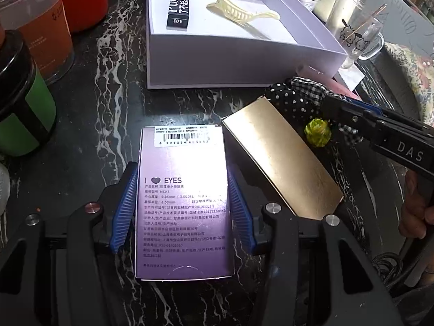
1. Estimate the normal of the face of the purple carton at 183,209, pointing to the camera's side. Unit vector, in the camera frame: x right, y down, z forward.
(0.15, -0.35, -0.92)
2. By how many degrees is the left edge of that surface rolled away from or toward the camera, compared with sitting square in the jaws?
away from the camera by 1 degree
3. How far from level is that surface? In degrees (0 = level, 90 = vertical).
6 degrees
